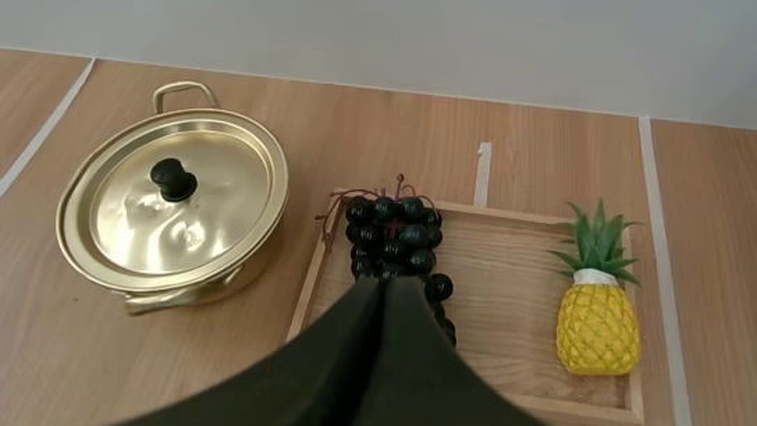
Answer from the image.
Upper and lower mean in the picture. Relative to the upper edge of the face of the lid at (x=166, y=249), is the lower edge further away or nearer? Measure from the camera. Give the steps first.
Normal (right, down, forward): (-0.07, -0.54, -0.84)
Result: nearer

